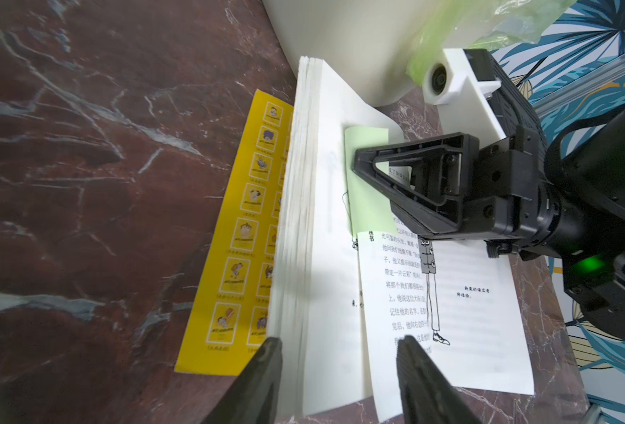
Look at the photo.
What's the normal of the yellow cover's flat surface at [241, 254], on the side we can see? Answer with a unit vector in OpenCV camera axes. x=0.50, y=-0.28, z=-0.82
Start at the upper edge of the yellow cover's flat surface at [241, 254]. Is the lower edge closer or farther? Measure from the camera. closer
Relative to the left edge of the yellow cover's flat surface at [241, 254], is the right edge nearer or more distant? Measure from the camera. more distant
